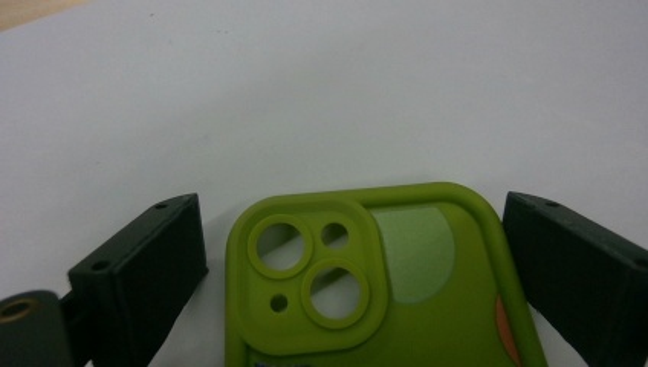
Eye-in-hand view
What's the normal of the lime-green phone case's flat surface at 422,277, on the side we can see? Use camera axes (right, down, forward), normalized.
x=0.03, y=-0.39, z=-0.92
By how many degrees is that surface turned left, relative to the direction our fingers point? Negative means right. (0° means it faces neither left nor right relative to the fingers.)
-2
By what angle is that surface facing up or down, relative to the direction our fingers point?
40 deg up
